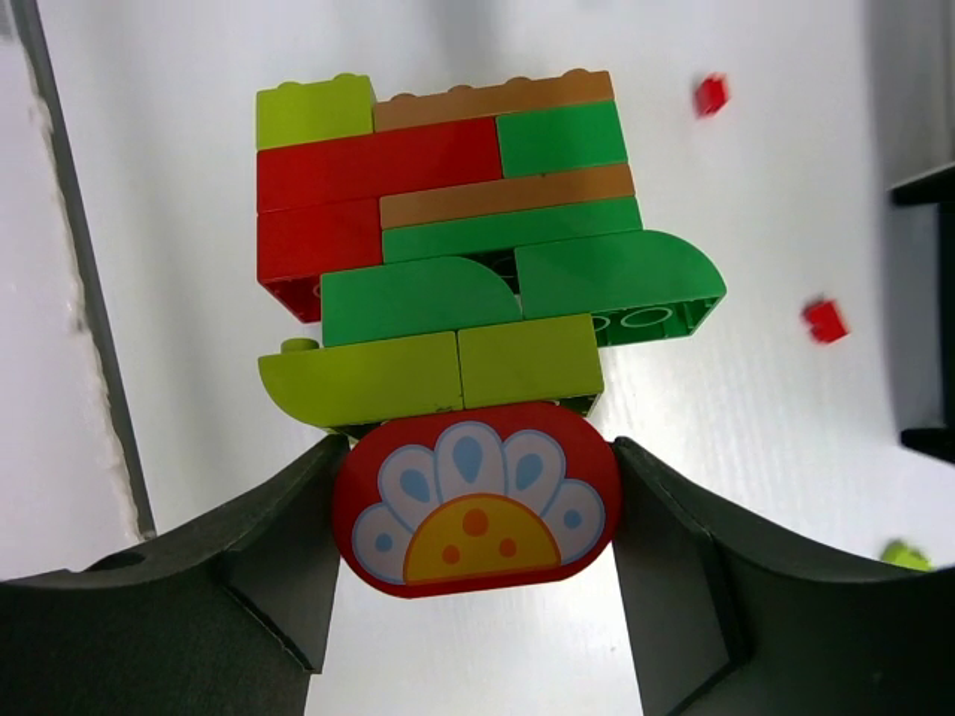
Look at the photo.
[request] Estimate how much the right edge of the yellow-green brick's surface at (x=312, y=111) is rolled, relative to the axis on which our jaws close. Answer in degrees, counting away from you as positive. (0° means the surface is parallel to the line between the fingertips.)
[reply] -2
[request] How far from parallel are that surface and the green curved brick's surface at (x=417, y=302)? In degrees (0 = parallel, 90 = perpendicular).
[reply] 2 degrees
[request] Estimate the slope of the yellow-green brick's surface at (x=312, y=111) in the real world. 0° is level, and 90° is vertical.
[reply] 20 degrees
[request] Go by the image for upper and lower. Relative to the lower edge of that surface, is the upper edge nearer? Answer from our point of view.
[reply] no
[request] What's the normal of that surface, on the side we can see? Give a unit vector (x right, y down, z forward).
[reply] [-0.05, -0.27, -0.96]
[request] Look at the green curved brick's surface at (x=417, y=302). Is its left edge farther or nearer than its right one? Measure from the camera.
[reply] farther
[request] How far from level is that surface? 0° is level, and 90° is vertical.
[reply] 21 degrees
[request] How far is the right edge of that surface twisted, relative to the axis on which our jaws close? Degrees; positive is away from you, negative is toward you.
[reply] -4
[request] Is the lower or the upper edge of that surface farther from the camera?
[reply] the upper edge
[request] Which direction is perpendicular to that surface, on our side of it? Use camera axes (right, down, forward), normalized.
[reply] [-0.08, -0.30, -0.95]
